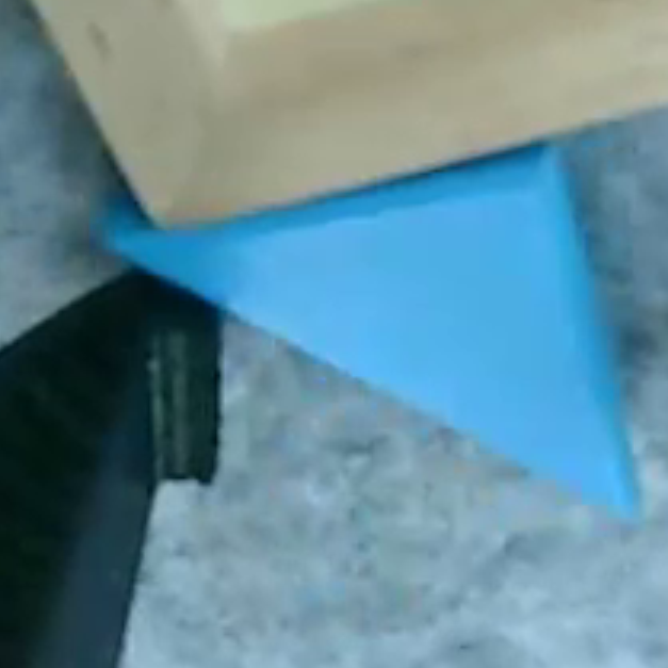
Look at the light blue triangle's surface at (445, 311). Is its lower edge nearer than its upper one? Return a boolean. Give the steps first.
Normal (right, down, forward): [-0.11, 0.67, -0.74]
Result: false
